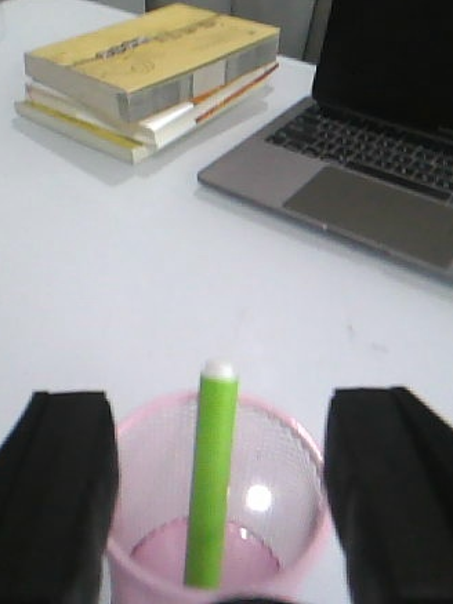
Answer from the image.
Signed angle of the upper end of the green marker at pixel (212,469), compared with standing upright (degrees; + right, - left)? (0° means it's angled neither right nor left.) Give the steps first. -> Ends: upper (221,362); lower (201,588)
Axis, lower to upper (right, down, forward): x=0.09, y=-0.95, z=-0.28
Up: x=0.05, y=-0.73, z=-0.68
Result: 2
